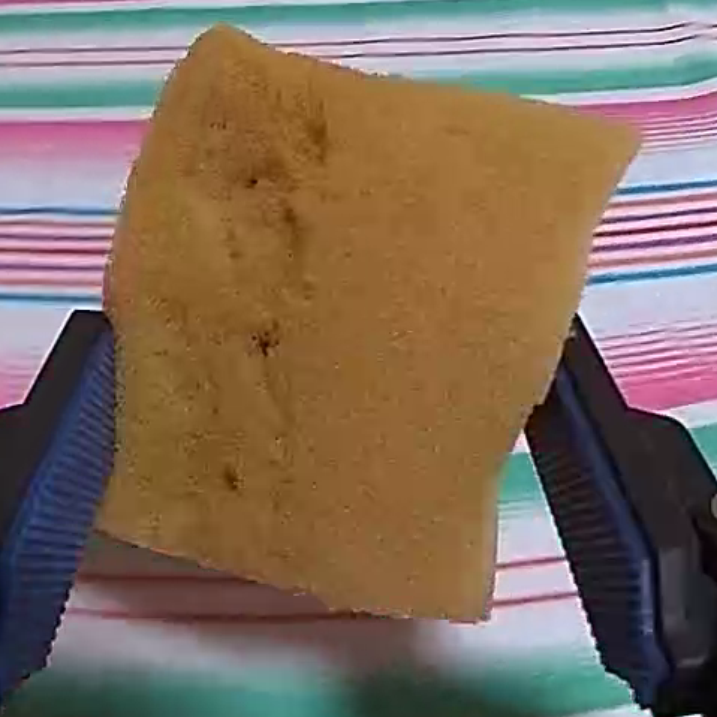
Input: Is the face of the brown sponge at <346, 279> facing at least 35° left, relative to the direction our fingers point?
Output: no
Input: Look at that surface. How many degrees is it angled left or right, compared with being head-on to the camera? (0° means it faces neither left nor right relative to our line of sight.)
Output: 18° left
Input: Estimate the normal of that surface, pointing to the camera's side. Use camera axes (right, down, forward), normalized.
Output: (-0.29, -0.06, -0.96)
